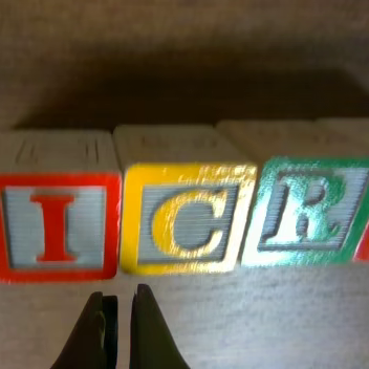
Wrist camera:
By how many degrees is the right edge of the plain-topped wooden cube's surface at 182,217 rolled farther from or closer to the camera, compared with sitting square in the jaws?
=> farther by 3 deg
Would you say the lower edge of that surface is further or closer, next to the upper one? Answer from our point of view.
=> further
